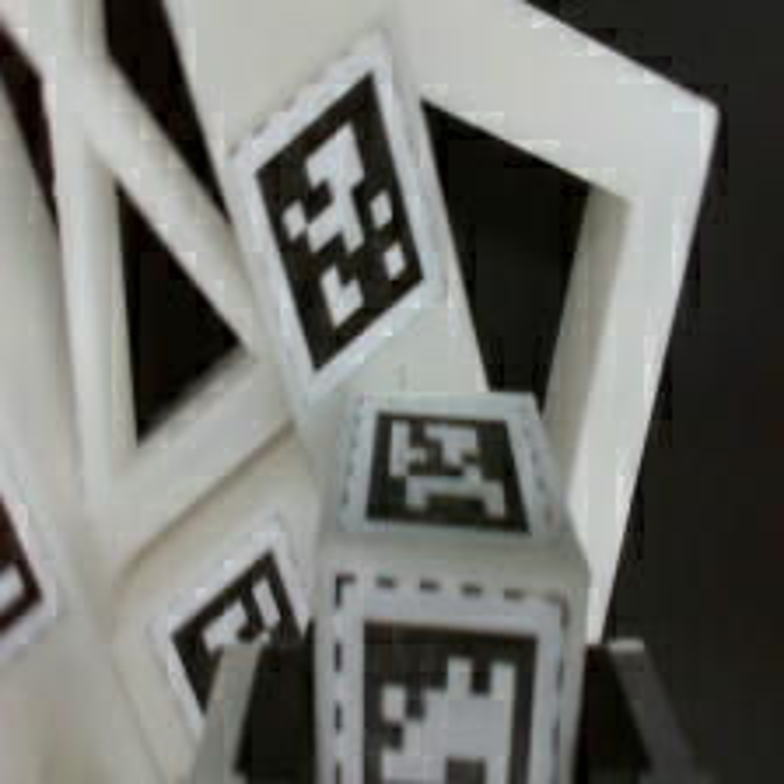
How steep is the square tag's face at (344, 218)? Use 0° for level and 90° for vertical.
1 degree
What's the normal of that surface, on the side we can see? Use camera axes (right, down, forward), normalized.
x=0.03, y=0.29, z=-0.96
